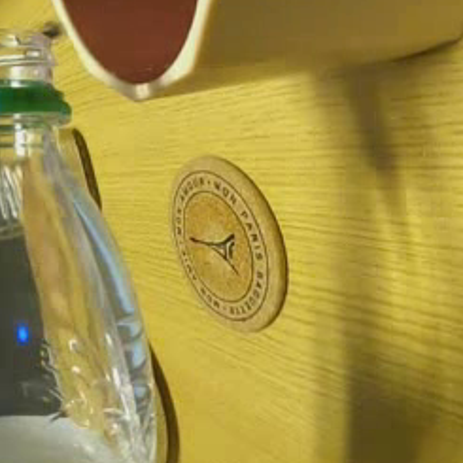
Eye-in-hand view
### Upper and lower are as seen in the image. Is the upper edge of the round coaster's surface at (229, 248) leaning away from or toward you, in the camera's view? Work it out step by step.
Normal (right, down, forward): [-0.81, 0.18, -0.56]
Result: Toward me.

